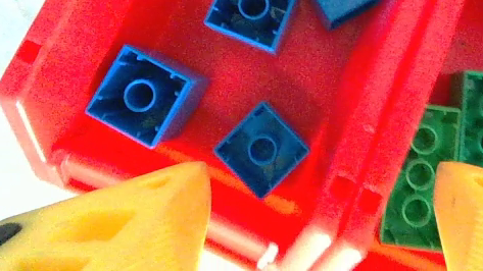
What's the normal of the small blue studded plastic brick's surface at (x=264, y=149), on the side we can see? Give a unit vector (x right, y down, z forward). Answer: [-0.20, -0.07, -0.98]
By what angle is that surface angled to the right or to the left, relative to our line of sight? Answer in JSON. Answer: {"direction": "left", "degrees": 8}
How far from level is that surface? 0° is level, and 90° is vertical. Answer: 9°
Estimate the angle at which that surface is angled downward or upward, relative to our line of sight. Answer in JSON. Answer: {"direction": "up", "degrees": 2}
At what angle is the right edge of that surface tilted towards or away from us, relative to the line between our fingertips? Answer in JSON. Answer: {"direction": "towards", "degrees": 1}
